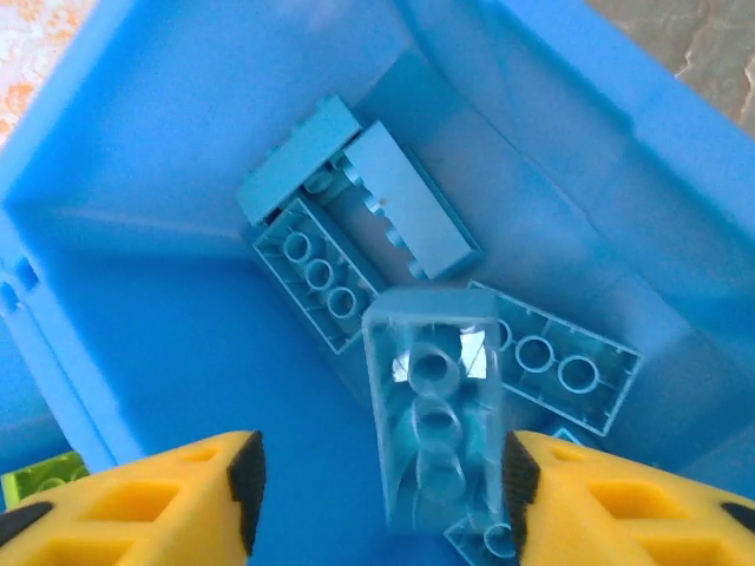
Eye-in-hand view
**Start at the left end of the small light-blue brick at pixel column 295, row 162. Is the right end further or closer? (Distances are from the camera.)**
Closer.

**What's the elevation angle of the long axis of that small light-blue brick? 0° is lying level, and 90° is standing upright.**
0 deg.

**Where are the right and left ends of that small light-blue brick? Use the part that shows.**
column 348, row 108 and column 242, row 214

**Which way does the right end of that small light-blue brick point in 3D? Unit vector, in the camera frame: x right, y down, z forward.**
[0.74, -0.61, -0.29]

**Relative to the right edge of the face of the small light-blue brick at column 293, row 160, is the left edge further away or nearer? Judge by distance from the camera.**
Further away.

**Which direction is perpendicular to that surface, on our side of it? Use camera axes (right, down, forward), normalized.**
[-0.37, 0.00, -0.93]

